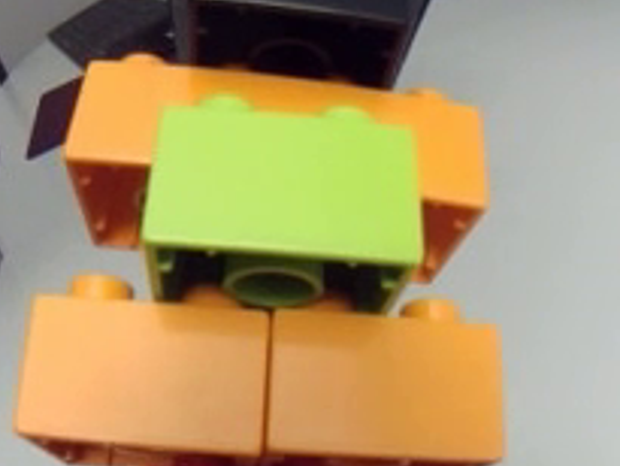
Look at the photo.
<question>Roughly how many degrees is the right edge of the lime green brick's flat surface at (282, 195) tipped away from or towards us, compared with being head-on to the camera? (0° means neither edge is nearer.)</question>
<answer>away from us by 5 degrees</answer>
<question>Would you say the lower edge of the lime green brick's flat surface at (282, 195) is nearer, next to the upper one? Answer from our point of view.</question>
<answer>yes</answer>
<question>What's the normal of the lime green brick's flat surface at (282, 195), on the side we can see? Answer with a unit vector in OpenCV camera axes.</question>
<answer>(0.11, -0.43, -0.90)</answer>
